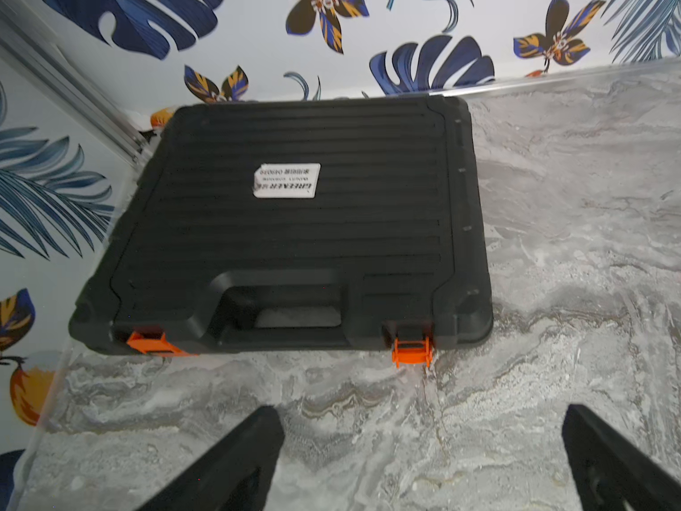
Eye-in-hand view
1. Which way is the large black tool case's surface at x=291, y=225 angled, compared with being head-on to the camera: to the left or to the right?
To the left.
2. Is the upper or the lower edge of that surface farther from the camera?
The upper edge.
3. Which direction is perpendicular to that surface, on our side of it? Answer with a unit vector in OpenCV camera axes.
[-0.27, -0.46, -0.85]
